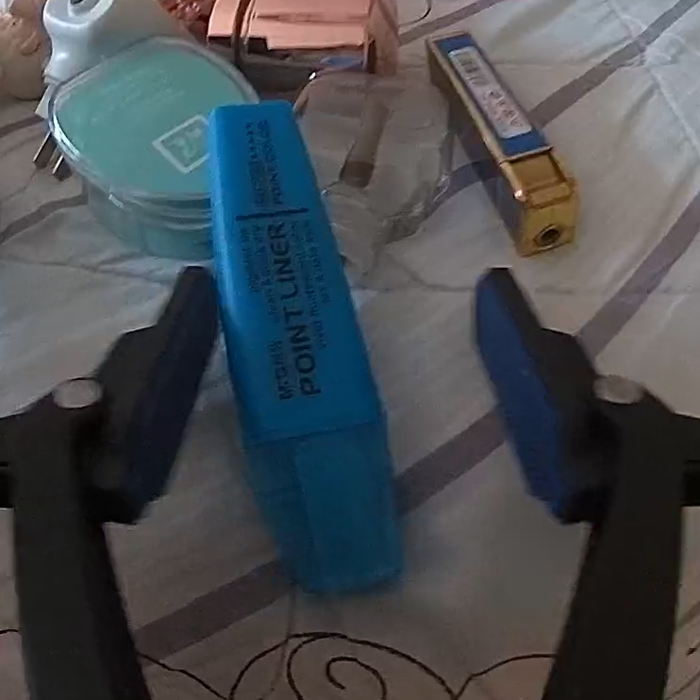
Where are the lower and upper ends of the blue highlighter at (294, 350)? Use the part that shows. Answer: (347, 592) and (252, 101)
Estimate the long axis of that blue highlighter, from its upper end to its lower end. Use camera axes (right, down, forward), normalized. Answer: [0.21, 0.94, -0.27]
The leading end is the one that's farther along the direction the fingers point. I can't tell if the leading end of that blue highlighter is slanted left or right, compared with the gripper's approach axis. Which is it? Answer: left
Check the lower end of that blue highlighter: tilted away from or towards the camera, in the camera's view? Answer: towards
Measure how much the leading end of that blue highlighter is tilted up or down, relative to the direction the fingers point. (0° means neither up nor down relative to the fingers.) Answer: up by 38 deg
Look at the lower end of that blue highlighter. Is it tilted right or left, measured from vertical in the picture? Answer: right
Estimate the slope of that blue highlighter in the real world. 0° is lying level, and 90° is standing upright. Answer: 14 deg
